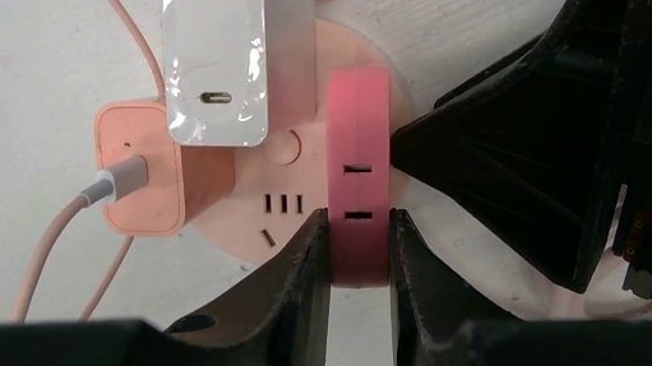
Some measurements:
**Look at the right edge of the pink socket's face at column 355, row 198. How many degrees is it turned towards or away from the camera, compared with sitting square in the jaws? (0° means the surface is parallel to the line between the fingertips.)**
away from the camera by 1 degree

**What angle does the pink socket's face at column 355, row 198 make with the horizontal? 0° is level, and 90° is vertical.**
6 degrees

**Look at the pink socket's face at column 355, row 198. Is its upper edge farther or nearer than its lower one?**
nearer

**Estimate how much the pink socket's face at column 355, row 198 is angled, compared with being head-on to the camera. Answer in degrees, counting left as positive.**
2

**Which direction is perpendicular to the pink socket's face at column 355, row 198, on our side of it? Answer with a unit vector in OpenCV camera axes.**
x=-0.09, y=0.25, z=-0.96

